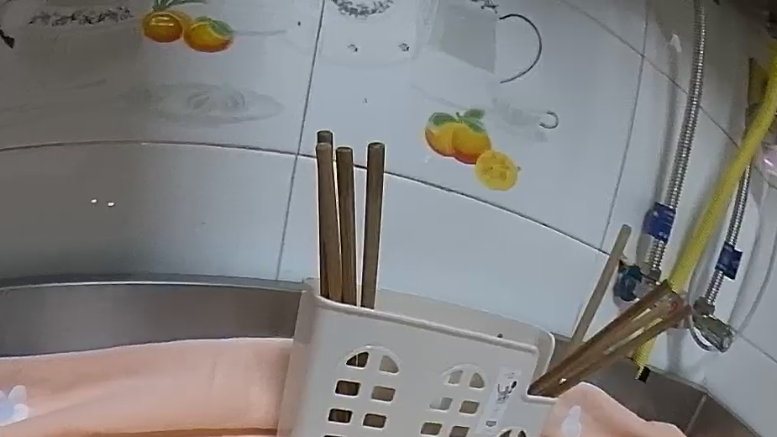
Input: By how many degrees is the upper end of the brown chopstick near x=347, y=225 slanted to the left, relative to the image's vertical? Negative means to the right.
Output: 2
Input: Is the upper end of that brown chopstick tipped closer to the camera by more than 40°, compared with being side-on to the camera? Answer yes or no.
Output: no
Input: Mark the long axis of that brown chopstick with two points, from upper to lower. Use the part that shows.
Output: x=343, y=146 and x=349, y=304
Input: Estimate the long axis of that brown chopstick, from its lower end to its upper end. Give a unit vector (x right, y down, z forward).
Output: x=0.05, y=-0.87, z=-0.48
